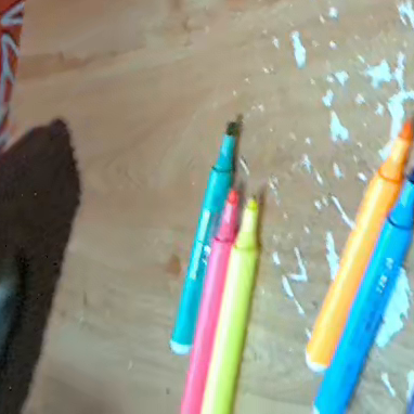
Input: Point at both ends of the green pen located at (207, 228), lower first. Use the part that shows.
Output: (175, 353) and (235, 120)
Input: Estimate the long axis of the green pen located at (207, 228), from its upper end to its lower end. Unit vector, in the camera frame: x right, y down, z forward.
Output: (-0.21, 0.92, 0.34)
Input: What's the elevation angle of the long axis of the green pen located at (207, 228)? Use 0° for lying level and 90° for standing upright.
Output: 3 degrees
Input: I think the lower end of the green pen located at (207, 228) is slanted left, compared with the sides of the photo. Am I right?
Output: yes
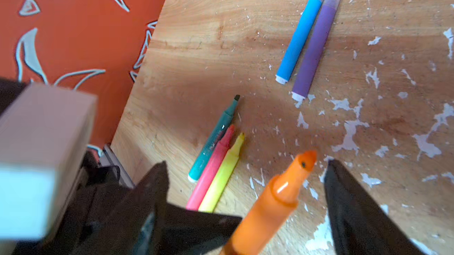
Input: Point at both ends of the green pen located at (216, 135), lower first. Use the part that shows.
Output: (190, 180) and (239, 95)
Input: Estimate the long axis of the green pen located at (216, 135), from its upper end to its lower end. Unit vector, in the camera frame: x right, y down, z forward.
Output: (-0.51, 0.80, 0.30)
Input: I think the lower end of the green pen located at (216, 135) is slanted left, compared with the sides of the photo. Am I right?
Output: yes
